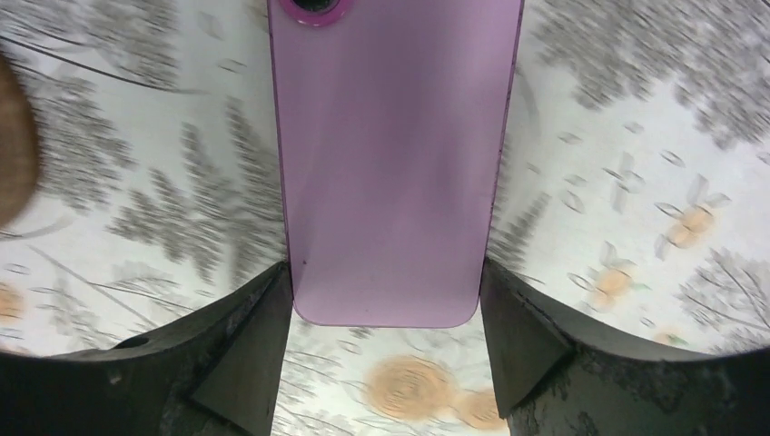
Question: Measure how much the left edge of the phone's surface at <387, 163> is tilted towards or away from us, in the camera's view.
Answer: Towards us by 3°

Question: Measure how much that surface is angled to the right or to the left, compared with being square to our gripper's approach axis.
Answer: To the right by 3°

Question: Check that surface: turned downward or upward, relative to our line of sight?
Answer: Downward

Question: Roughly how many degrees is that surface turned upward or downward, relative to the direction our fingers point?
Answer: Upward by 27°

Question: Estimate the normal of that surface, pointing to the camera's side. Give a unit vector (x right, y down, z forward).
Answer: x=0.04, y=0.38, z=-0.92

